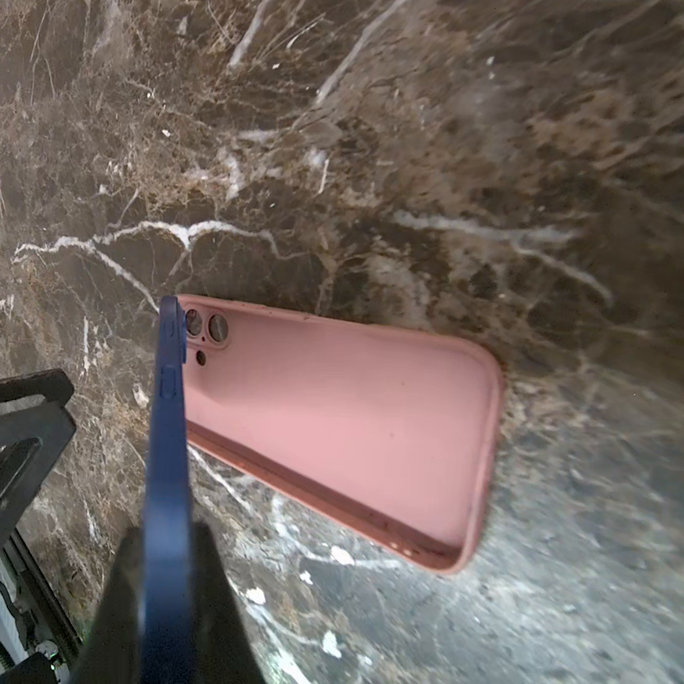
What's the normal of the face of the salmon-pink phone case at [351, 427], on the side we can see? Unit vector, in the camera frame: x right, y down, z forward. (-0.43, 0.11, -0.90)
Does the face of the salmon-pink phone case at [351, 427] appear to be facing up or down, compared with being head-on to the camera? down
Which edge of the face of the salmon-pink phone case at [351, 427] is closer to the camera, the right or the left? right
